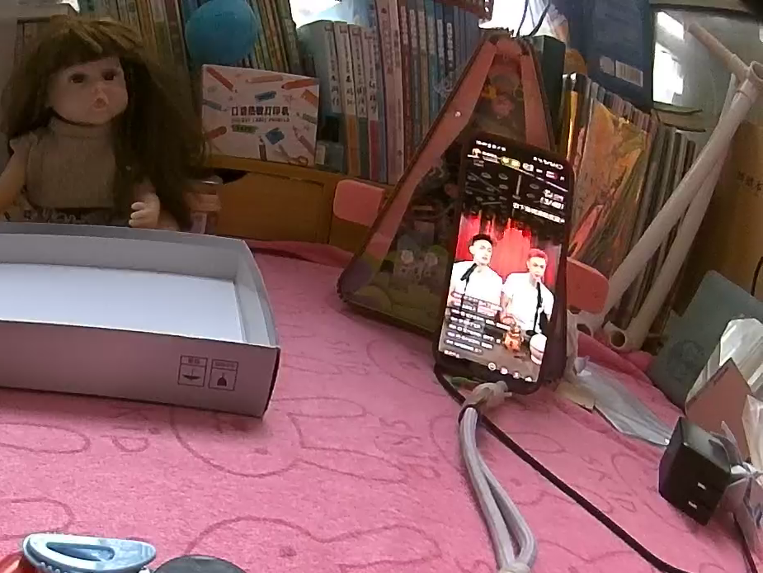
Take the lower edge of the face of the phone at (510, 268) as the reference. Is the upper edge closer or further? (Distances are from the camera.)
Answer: further
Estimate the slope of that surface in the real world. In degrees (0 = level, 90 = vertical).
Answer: 72 deg
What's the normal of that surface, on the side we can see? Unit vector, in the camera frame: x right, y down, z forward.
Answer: (-0.08, -0.11, -0.99)
